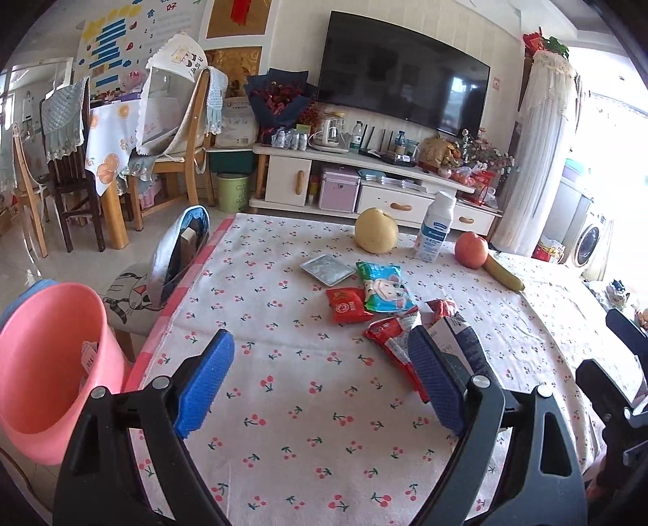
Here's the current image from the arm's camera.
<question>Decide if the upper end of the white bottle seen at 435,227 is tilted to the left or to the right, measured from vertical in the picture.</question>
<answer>right</answer>
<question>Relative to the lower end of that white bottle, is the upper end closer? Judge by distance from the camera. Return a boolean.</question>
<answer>true</answer>
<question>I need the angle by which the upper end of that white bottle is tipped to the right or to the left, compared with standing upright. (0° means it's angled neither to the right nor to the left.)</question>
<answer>0 deg</answer>
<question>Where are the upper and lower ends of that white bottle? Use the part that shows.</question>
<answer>447,192 and 422,260</answer>
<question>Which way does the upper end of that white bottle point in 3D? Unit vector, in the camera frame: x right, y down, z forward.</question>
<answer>[0.19, -0.85, -0.48]</answer>
